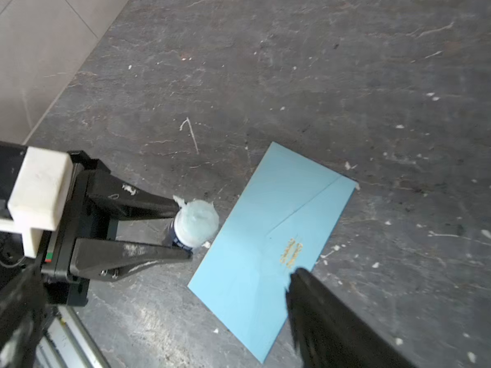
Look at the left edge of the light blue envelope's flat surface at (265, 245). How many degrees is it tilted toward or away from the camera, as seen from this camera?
Away from the camera by 8°
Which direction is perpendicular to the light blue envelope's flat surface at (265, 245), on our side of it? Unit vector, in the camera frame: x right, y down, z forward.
(-0.19, -0.27, -0.94)
